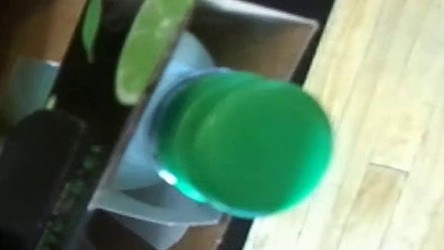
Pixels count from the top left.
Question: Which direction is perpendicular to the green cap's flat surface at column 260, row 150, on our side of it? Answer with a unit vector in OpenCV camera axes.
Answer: (0.43, 0.22, -0.88)

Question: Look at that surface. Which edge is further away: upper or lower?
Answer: the lower edge

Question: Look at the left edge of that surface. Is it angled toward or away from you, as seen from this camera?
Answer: toward me

